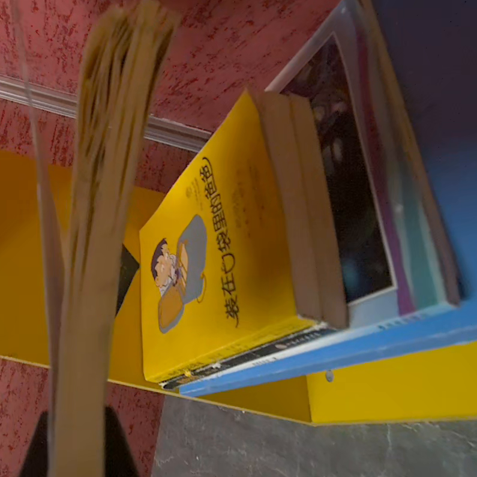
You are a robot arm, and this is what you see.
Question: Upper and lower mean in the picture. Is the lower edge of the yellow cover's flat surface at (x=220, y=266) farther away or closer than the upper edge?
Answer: Closer

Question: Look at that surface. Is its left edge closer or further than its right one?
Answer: Further

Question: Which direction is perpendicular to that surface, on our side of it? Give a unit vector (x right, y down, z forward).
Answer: [-0.85, -0.14, -0.50]

